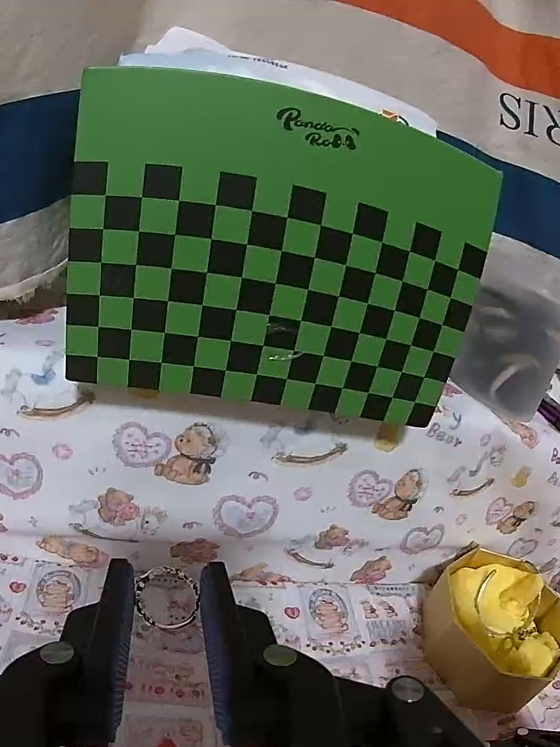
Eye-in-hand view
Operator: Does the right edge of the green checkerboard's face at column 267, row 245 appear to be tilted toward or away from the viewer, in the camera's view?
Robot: Away
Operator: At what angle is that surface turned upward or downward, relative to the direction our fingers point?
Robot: 21 degrees down
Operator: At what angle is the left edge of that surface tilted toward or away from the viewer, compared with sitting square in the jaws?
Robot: 3 degrees away
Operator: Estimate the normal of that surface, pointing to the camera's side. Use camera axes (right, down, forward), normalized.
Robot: [0.19, 0.42, -0.89]
